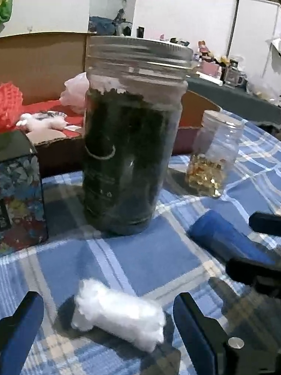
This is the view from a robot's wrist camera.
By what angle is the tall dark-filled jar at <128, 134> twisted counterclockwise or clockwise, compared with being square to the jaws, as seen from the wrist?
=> 5° CW.
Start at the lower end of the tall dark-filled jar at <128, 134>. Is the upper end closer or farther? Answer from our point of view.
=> Closer.
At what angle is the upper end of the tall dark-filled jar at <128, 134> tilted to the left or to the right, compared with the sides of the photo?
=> 8° right.
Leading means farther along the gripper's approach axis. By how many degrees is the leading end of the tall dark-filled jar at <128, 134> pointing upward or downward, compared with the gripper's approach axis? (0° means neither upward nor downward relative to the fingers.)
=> 59° down.
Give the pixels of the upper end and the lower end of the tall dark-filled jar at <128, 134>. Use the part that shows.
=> <141, 37> and <113, 233>
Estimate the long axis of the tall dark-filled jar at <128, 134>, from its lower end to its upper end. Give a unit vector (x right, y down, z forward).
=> [0.18, -0.82, -0.54]
